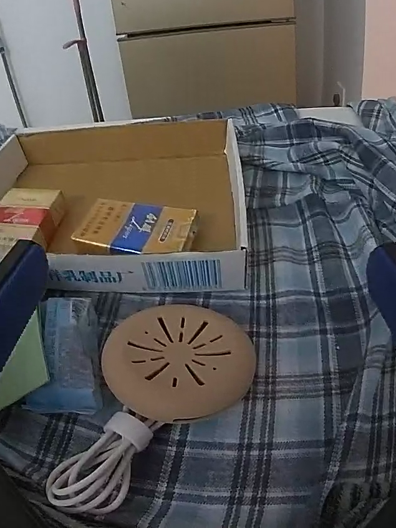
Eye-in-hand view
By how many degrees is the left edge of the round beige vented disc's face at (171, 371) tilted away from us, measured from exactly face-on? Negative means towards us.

0

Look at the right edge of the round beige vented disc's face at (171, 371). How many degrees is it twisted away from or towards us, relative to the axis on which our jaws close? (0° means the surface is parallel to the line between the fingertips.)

away from us by 2°

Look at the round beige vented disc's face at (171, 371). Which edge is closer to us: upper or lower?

the lower edge

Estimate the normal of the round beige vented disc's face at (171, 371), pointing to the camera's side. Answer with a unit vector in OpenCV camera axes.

(0.04, -0.78, -0.62)

